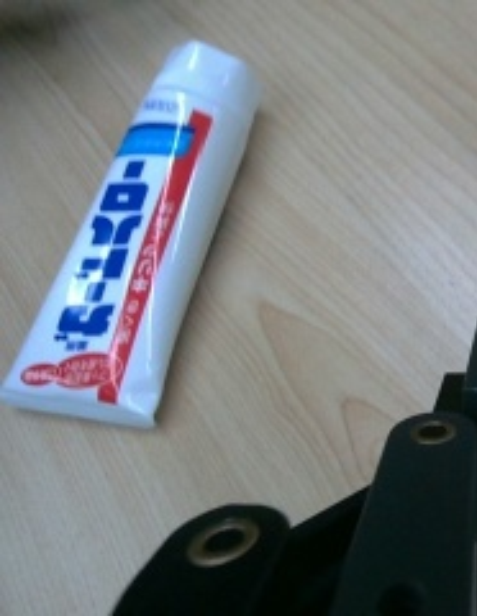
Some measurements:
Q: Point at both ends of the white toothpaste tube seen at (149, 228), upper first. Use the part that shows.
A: (222, 50) and (73, 418)
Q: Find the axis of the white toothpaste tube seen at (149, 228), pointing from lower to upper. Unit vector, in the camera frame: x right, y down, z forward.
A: [0.29, -0.95, 0.13]
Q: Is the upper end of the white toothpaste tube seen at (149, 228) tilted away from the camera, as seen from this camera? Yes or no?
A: Yes.
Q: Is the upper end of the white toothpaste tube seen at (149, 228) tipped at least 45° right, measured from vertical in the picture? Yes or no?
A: No.
